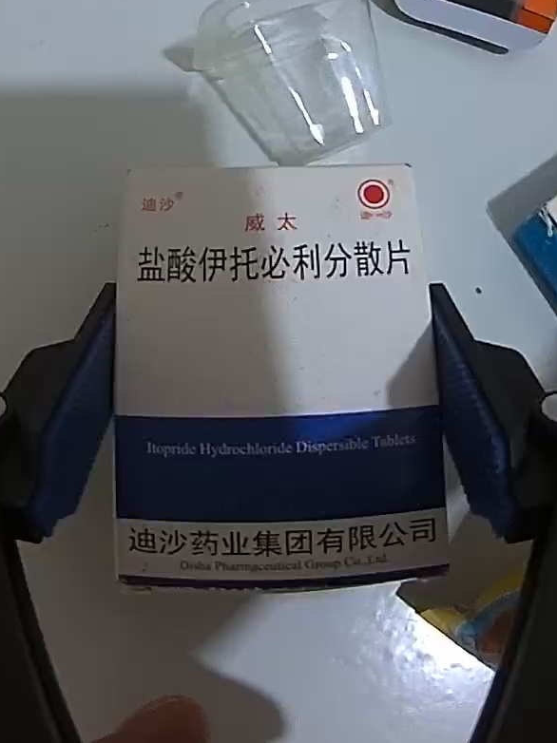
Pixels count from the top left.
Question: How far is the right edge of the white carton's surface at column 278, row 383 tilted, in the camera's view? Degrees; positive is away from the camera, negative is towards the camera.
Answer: 1

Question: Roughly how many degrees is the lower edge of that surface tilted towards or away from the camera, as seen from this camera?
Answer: towards the camera by 4 deg

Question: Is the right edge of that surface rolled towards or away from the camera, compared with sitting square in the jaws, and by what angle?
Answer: 0 deg

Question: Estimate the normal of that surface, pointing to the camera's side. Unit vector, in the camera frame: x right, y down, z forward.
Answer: [0.02, -0.10, -0.99]

